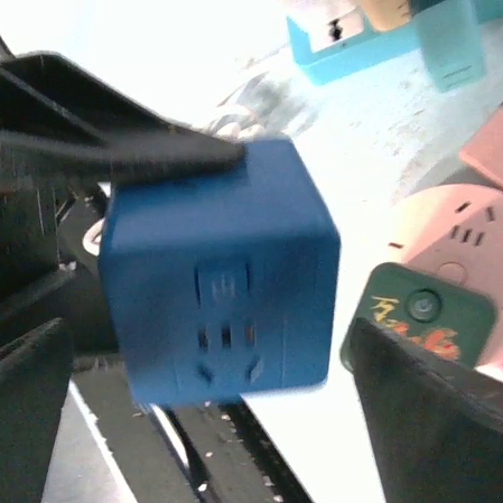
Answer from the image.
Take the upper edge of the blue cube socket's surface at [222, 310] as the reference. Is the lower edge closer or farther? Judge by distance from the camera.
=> farther
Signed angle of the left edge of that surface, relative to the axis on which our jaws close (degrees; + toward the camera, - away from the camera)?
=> 4
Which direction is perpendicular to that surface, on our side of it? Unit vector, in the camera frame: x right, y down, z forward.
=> (0.14, 0.51, -0.85)
